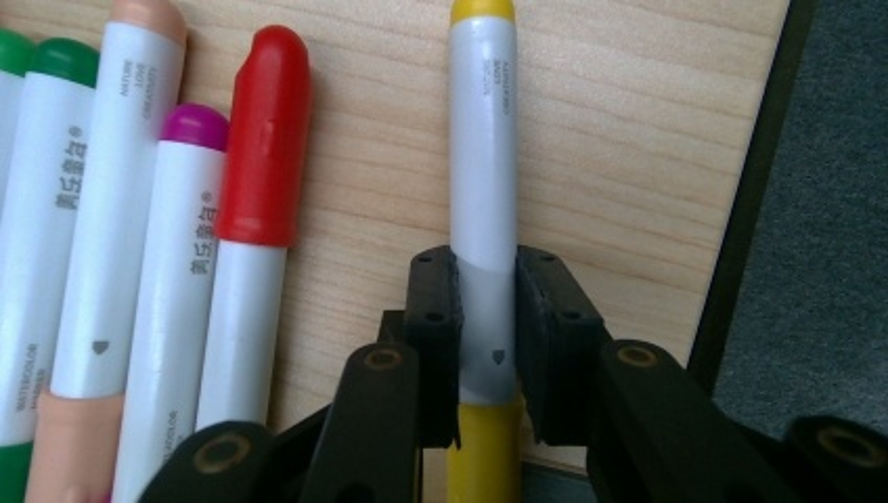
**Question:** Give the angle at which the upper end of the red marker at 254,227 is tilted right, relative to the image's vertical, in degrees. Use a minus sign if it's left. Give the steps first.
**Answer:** Ends: upper 283,27; lower 226,428
Result: 8

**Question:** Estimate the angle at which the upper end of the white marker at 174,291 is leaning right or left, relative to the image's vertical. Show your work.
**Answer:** Ends: upper 199,105; lower 148,498
Result: Right by 7°.

